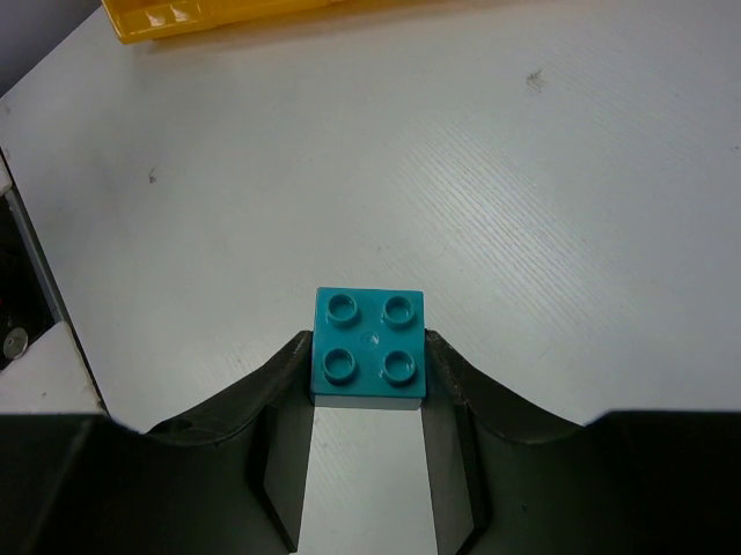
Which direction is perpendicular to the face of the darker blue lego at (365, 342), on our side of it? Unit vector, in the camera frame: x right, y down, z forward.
(0.05, -0.45, -0.89)
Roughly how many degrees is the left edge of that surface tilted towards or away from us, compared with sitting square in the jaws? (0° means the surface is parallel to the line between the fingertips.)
Towards by 4°
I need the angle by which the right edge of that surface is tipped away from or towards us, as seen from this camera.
Away by 3°
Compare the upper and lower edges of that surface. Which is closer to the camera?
Lower
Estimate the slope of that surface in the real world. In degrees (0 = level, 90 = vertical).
22°
